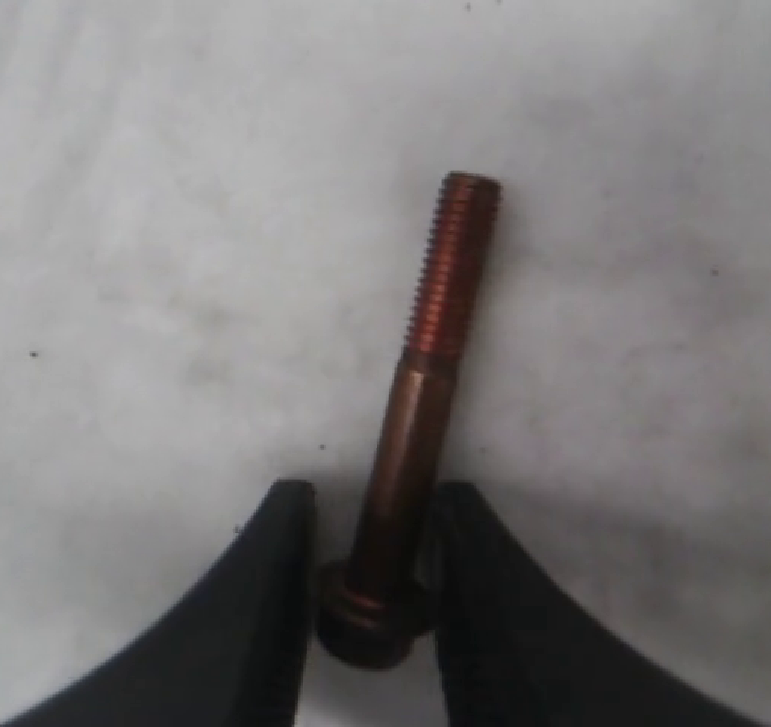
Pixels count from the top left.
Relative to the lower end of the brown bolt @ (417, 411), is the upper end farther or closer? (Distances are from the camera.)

Closer

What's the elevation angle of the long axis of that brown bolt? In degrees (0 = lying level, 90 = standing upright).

6°

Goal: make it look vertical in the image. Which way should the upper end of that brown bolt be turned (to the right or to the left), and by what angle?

Turn it 14° to the left

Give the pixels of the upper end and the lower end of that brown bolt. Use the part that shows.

(474, 174) and (355, 665)

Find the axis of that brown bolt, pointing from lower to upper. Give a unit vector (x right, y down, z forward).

x=0.23, y=-0.97, z=-0.12

